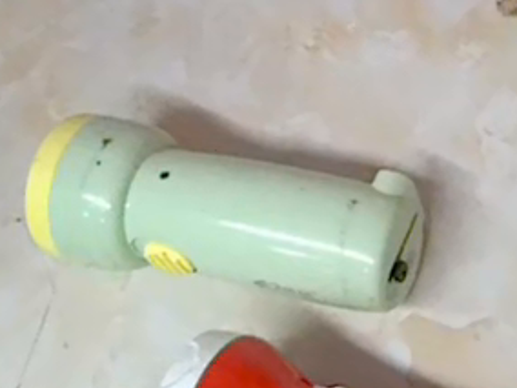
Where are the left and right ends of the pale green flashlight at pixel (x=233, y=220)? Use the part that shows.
(x=28, y=176) and (x=421, y=260)

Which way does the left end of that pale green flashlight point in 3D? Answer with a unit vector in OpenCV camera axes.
x=-0.87, y=-0.18, z=0.46

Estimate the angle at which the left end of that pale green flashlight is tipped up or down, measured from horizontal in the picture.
Up by 12 degrees.

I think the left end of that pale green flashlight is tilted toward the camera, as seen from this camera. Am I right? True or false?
False.

